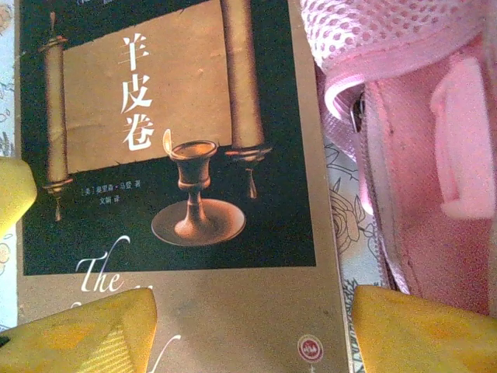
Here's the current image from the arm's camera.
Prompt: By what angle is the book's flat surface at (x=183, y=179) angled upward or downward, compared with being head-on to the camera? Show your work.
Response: Normal (right, down, forward): (-0.32, -0.07, -0.94)
Result: 6 degrees up

